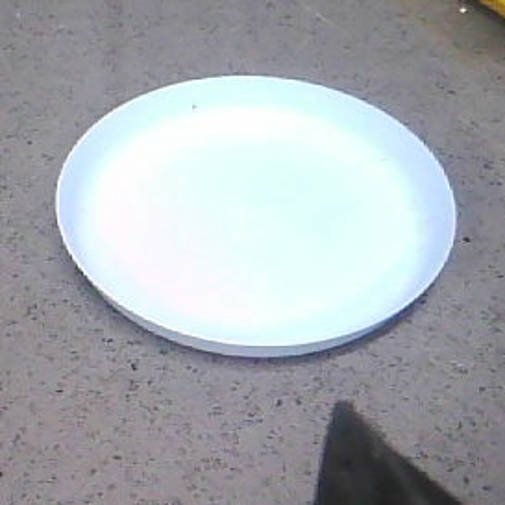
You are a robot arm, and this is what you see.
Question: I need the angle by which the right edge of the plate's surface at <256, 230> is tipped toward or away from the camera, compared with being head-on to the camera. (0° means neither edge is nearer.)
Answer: 7° away from the camera.

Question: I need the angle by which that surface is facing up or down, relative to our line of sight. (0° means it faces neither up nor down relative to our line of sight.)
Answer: 46° up.

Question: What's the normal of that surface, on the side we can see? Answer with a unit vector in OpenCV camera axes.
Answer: x=0.09, y=-0.70, z=-0.71

